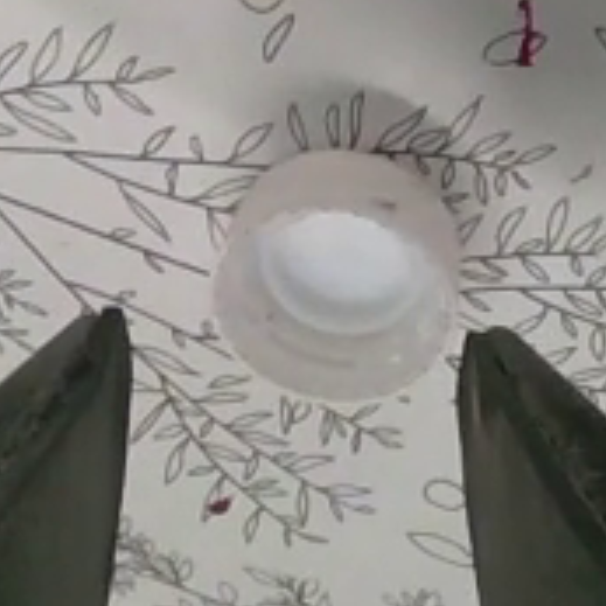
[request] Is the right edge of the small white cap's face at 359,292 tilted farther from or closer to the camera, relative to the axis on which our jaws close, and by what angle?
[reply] 7 degrees closer.
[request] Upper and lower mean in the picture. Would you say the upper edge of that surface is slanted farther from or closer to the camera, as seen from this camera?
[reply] Closer.
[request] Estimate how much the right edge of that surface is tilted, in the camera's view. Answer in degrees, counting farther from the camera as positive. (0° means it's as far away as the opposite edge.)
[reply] -6
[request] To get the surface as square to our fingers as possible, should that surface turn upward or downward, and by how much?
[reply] Turn it 26 degrees down.
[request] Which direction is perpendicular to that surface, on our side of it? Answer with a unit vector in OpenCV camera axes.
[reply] [-0.13, 0.49, -0.86]
